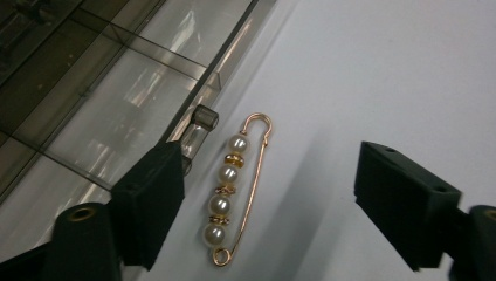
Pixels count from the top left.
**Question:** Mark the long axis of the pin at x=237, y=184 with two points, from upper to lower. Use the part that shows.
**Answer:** x=259, y=112 and x=213, y=264

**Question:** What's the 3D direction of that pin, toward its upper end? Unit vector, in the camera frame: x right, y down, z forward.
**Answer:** [0.28, -0.91, 0.31]

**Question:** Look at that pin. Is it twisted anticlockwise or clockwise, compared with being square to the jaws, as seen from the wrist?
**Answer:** Clockwise.

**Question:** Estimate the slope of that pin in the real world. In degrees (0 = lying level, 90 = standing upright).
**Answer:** 1 degree.

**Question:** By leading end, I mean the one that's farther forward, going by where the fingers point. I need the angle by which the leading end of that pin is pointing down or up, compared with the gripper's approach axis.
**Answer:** 54 degrees up.

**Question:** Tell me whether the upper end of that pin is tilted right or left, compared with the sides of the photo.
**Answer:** Right.

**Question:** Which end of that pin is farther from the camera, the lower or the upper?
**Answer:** Upper.

